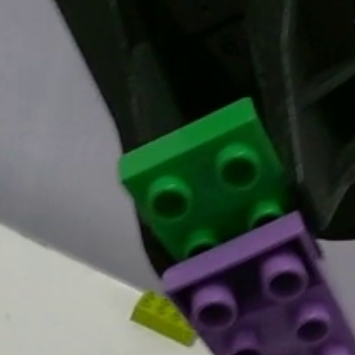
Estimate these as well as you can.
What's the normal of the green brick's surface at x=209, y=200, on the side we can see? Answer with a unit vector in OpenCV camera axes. x=0.01, y=0.40, z=-0.92
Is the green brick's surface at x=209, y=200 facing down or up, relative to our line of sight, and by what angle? down by 25 degrees
